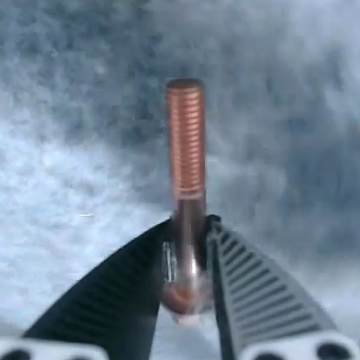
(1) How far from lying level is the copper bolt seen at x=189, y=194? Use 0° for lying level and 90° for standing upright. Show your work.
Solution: Ends: upper x=186, y=78; lower x=192, y=314
Axis, lower to upper (right, down, forward): x=-0.04, y=-0.89, z=-0.45
Up: x=-0.21, y=0.63, z=-0.75
Result: 13 deg
